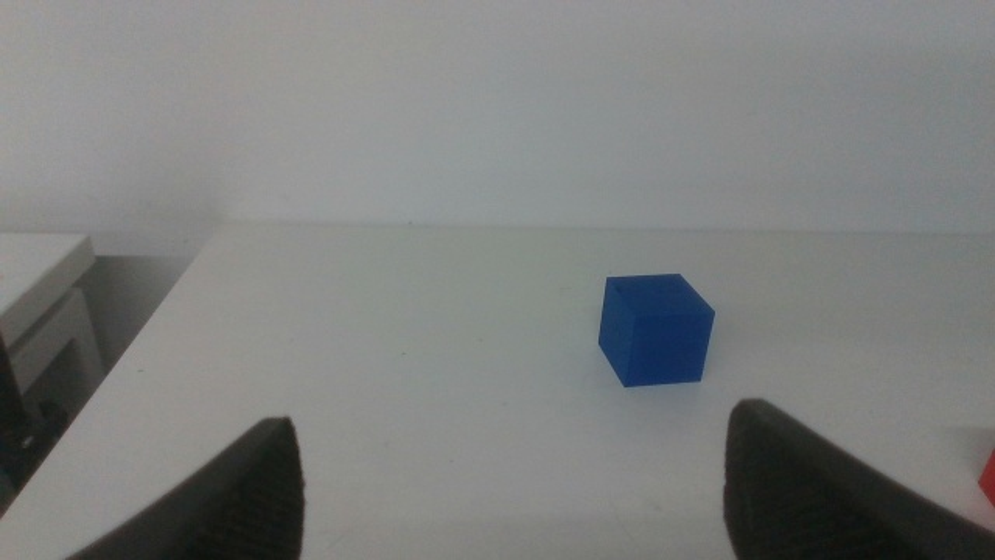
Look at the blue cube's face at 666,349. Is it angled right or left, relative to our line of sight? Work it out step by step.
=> Normal (right, down, forward): (0.17, 0.53, -0.83)
Result: right
